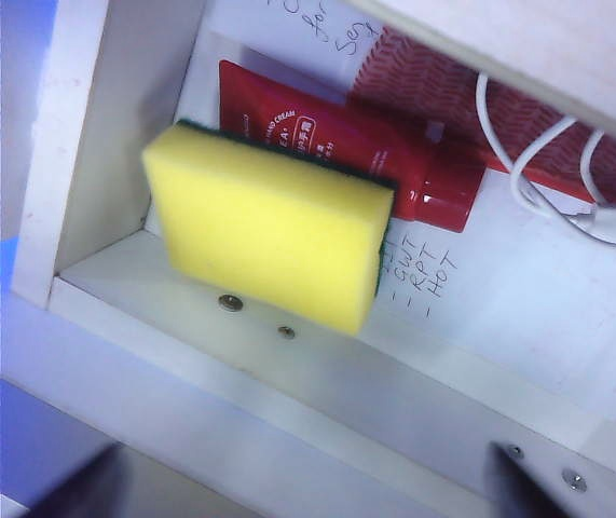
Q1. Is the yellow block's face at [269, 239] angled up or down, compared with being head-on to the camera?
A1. down

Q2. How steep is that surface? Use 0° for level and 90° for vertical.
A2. 21°

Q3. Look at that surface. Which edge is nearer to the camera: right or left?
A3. right

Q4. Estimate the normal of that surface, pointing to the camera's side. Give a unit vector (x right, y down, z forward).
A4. x=-0.38, y=0.63, z=-0.68

